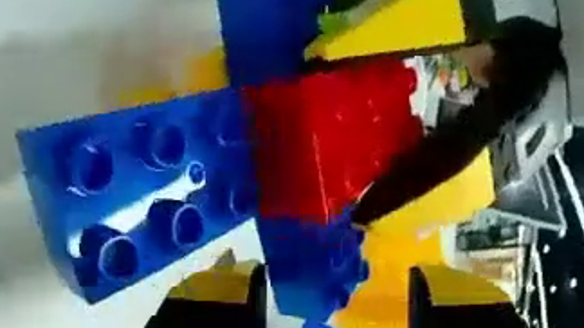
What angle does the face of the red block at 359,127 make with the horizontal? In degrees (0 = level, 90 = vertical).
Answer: 15 deg
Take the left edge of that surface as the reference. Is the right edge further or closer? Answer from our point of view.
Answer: further
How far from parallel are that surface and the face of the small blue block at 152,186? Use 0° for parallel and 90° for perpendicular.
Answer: 6 deg
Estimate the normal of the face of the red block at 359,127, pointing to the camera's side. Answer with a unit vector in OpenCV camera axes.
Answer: [0.73, 0.01, -0.69]
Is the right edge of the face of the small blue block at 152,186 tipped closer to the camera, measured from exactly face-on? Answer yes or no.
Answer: no
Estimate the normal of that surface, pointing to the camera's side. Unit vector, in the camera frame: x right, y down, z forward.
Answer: [0.79, 0.06, -0.61]
